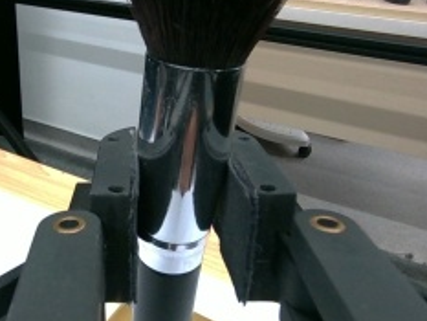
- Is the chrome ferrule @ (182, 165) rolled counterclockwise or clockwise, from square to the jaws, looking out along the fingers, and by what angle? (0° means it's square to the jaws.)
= clockwise by 5°
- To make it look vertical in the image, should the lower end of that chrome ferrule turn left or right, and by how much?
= turn it right by 8°
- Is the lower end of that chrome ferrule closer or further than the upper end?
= further
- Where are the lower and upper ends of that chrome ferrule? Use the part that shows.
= (166, 272) and (197, 62)
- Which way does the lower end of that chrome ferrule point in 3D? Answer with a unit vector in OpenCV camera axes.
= [-0.16, 0.87, 0.46]
